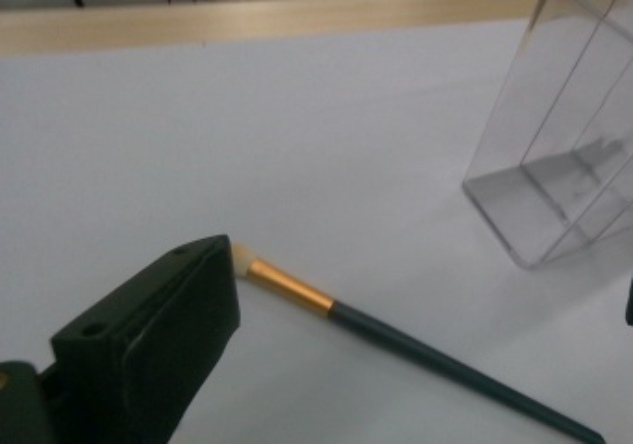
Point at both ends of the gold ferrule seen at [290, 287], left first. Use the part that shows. [249, 266] and [330, 308]
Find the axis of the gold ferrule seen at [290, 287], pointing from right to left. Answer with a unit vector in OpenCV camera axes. [-0.85, -0.42, 0.32]
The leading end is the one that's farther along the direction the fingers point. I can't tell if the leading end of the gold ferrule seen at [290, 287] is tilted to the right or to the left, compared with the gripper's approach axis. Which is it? Left
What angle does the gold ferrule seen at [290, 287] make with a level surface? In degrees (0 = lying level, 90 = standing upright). 1°
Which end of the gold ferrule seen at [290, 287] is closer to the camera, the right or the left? Right
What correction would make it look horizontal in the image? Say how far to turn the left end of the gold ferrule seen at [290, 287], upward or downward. Turn it down by 28°
